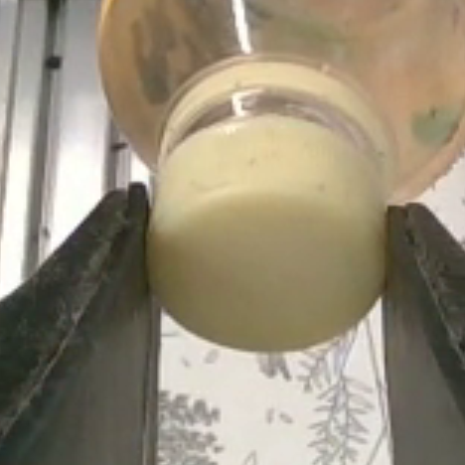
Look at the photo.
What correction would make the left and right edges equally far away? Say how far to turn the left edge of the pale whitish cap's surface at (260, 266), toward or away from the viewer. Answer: turn it away from the viewer by 1°
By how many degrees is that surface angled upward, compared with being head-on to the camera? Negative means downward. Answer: -38
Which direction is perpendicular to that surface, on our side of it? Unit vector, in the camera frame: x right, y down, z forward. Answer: x=0.00, y=0.60, z=-0.80
